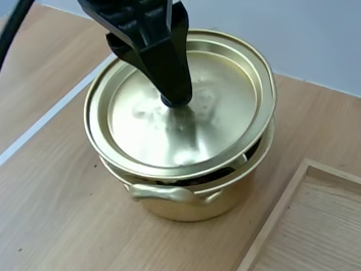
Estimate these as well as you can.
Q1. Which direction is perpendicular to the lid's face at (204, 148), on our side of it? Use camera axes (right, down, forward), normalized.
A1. (-0.17, -0.61, -0.77)

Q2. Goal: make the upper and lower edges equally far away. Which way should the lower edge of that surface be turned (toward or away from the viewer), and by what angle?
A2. Turn it away from the viewer by 36°.

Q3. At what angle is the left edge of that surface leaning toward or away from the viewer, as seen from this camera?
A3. Away from the viewer by 9°.

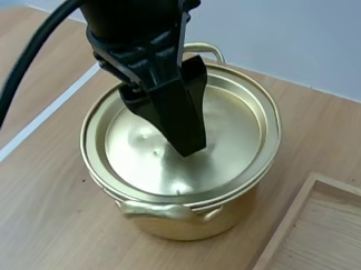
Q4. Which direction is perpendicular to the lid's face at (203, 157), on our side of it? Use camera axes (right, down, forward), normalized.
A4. (-0.14, -0.75, -0.65)

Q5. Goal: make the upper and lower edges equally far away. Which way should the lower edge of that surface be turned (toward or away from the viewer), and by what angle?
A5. Turn it away from the viewer by 46°.

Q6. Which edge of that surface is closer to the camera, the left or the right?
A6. The right edge.

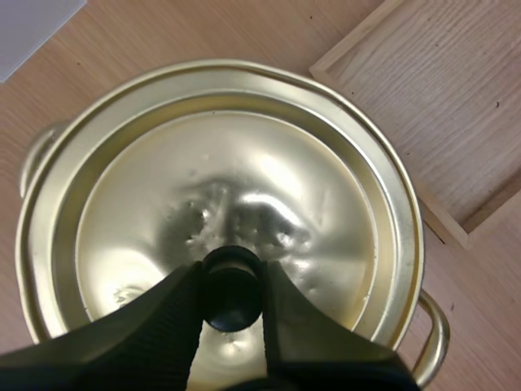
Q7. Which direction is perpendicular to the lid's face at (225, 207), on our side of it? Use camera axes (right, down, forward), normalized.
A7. (0.01, 0.11, -0.99)

